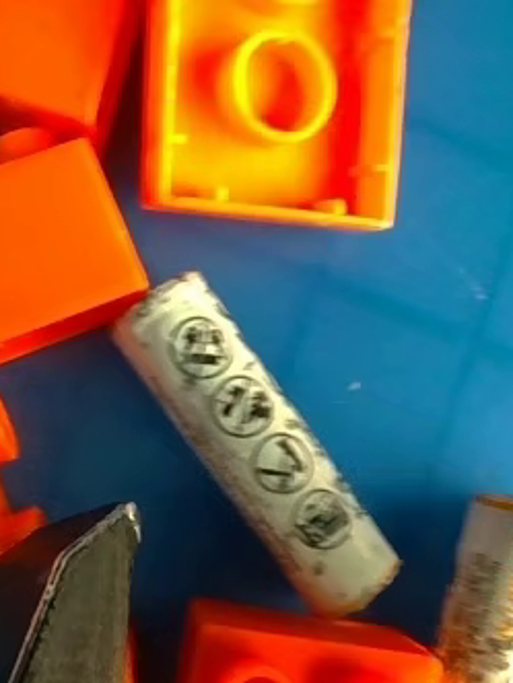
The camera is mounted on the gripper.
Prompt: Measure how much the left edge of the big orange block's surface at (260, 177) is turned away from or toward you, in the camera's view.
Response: toward by 9 degrees

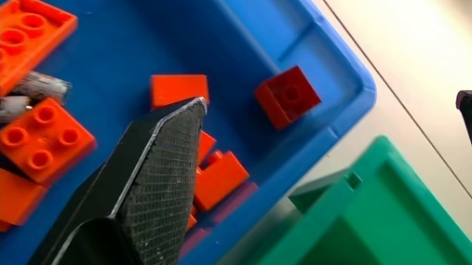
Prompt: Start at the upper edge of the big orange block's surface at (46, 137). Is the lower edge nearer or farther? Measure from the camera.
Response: nearer

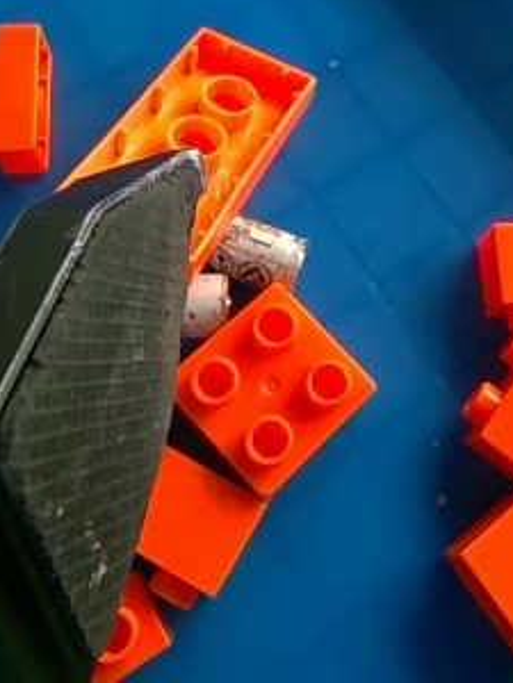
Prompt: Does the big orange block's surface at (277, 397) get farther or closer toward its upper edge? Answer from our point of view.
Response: farther

